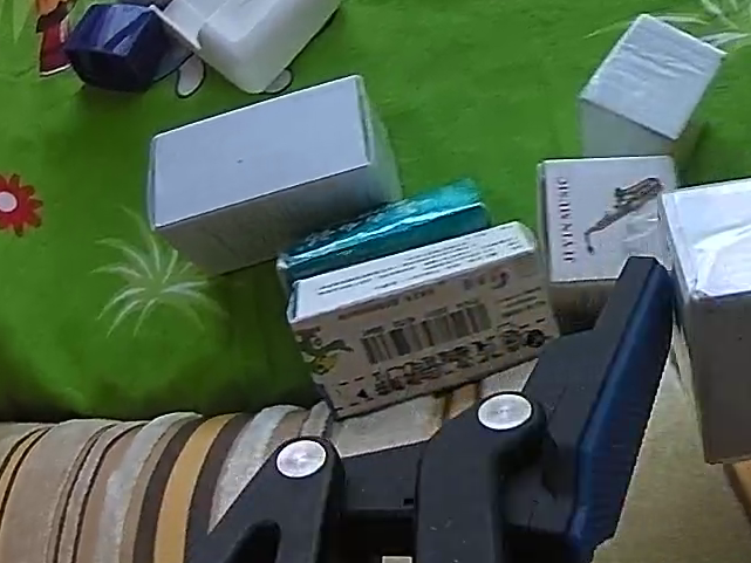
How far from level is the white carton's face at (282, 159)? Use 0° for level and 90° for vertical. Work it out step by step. Normal (right, down, forward): x=-0.28, y=-0.31, z=-0.91
Up: x=-0.28, y=-0.32, z=-0.91
Result: 0°.
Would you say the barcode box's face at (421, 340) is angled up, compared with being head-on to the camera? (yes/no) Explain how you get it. Normal (right, down, forward): x=0.03, y=0.37, z=-0.93
Result: No.
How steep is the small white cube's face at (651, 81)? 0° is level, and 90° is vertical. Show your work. Normal (right, down, forward): x=-0.30, y=-0.31, z=-0.90
Up: x=-0.28, y=-0.32, z=-0.91
Result: 1°.
